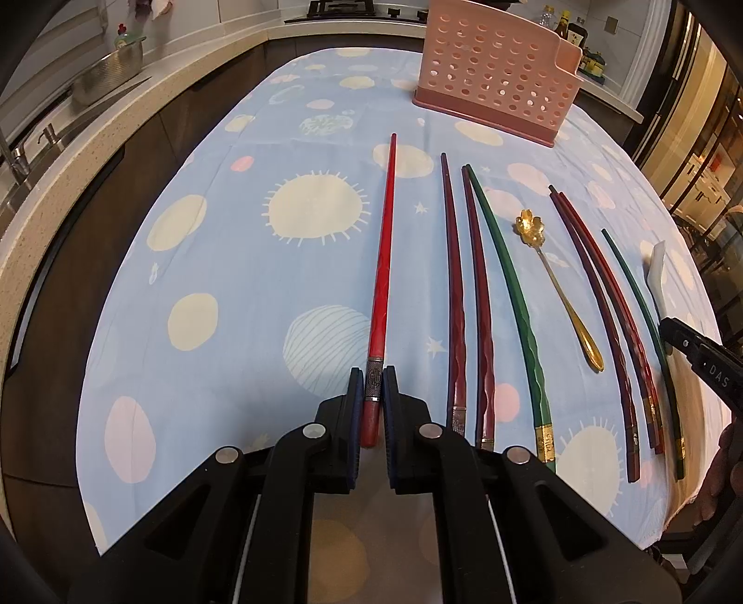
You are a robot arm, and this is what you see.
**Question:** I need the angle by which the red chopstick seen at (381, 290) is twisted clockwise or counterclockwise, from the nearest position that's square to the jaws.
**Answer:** 7° clockwise.

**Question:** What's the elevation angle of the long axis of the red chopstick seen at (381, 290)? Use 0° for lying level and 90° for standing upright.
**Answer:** 0°.

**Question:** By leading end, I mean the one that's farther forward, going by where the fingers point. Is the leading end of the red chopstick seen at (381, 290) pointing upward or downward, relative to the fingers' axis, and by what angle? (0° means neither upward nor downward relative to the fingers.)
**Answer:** 46° upward.

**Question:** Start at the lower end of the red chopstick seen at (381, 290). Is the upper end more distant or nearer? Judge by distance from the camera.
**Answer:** More distant.

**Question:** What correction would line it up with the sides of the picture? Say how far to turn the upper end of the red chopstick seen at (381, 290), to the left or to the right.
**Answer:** Turn it 5° to the left.

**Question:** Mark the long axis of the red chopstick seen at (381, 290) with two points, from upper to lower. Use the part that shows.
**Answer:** (394, 133) and (367, 448)

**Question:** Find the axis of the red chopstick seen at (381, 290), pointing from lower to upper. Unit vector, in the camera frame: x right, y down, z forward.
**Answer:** (0.09, -0.88, 0.47)

